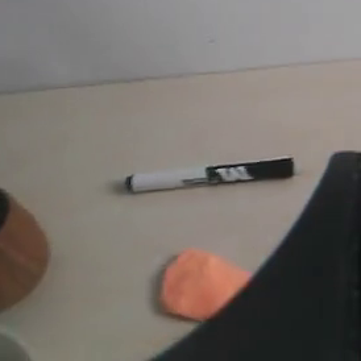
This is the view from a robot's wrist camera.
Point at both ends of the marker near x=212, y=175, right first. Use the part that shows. x=293, y=167 and x=125, y=184
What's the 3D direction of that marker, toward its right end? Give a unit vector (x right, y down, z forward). x=0.96, y=-0.06, z=-0.29
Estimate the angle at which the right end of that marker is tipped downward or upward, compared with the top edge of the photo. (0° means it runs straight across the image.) 6 degrees upward
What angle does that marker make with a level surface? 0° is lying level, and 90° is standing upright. 0 degrees
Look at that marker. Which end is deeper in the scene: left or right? the left end
